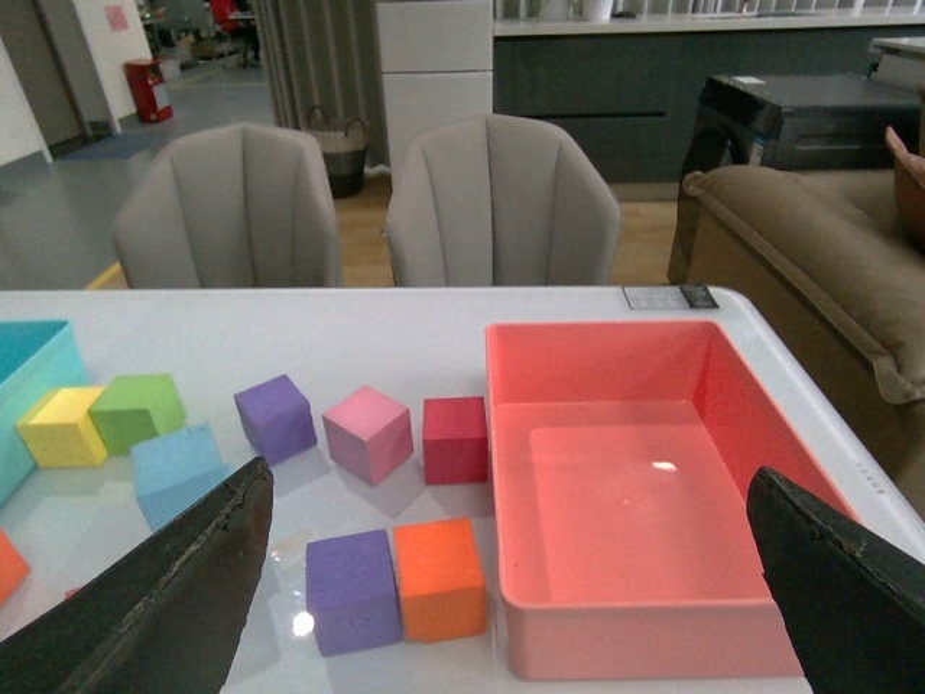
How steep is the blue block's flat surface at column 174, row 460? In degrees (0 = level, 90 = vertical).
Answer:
3°
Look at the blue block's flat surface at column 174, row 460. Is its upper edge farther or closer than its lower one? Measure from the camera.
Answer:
farther
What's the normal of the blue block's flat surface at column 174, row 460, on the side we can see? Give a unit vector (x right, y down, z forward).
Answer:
[0.01, -0.82, -0.57]
